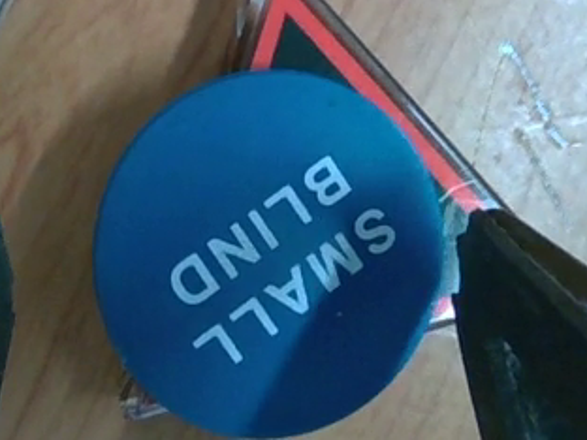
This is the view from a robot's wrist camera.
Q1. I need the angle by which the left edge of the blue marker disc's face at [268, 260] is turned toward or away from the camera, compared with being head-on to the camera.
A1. Toward by 8 deg.

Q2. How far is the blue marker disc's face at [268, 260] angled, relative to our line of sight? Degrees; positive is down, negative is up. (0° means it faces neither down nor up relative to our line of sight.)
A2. 14

